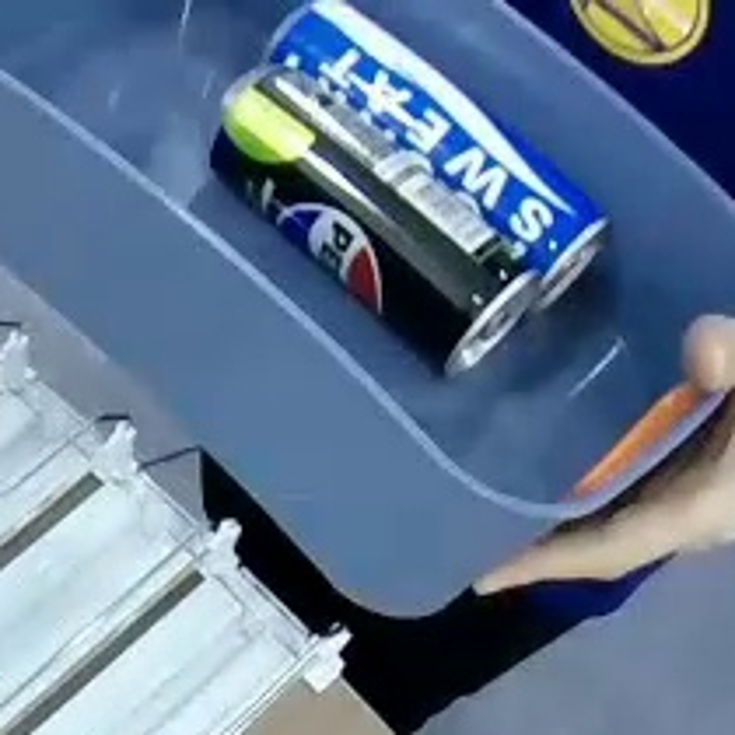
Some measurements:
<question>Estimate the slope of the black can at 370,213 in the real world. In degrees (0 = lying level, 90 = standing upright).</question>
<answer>0 deg.</answer>
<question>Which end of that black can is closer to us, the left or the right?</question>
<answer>Right.</answer>
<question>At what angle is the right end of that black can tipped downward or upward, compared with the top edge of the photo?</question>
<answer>40 deg down.</answer>
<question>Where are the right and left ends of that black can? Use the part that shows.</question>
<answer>508,334 and 225,100</answer>
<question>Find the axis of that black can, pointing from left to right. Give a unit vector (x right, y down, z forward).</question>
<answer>x=0.72, y=0.66, z=-0.20</answer>
